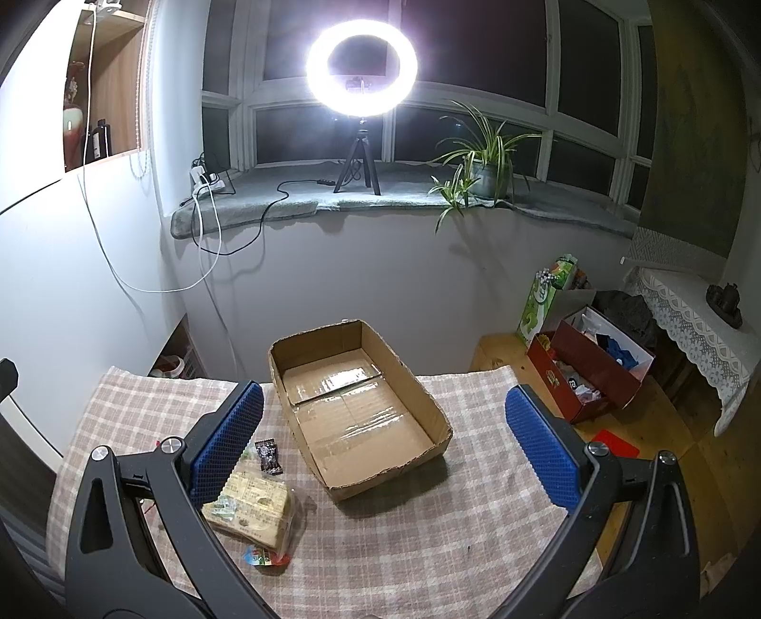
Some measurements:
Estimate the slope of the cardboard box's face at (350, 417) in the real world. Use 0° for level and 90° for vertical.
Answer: 1°
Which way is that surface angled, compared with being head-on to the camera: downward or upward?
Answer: upward
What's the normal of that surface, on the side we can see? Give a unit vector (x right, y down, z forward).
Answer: [0.03, -0.82, -0.57]
